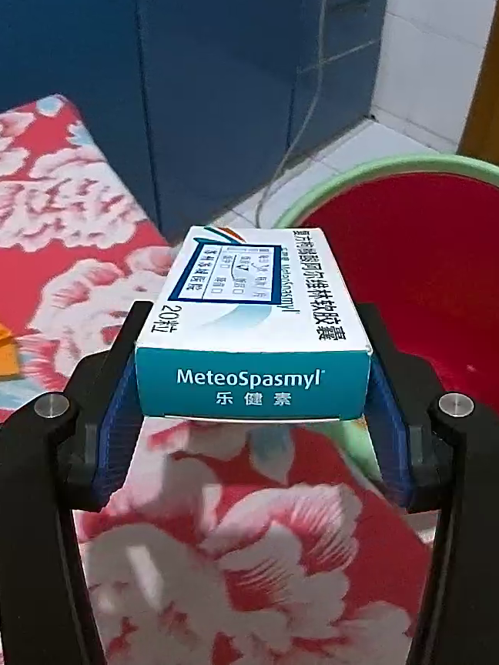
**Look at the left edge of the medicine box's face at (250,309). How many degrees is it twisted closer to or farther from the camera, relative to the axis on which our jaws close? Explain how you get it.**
Normal (right, down, forward): [0.01, -0.88, -0.48]
Line between the fingertips: [1.00, 0.01, -0.01]
Result: 0°

